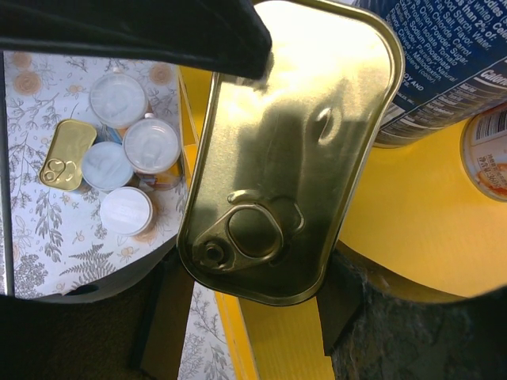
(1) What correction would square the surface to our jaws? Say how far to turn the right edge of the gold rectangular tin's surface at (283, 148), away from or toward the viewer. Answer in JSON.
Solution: {"turn": "away", "degrees": 5}
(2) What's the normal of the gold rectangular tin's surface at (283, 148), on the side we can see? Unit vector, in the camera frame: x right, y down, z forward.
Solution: x=-0.10, y=0.24, z=-0.97
